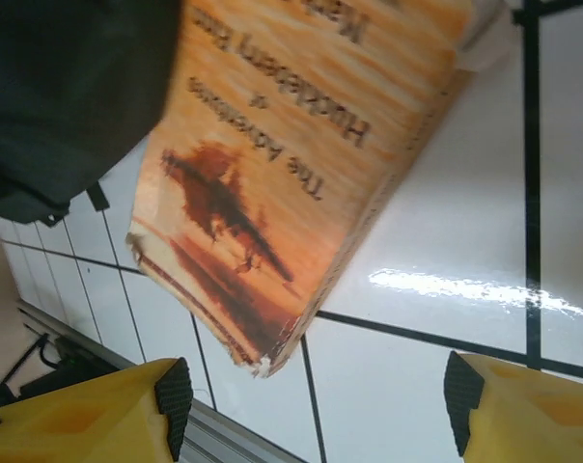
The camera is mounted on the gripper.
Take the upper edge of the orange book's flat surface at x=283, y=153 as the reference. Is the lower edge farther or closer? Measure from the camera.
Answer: farther
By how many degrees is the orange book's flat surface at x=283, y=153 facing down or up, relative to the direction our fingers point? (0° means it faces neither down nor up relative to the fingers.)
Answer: up by 4°
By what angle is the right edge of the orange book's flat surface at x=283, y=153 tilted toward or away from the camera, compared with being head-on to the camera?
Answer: toward by 40°
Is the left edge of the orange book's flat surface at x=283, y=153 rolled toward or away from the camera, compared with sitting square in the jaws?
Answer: away
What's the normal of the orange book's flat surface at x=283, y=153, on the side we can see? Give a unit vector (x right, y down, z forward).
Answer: [-0.61, 0.32, -0.72]
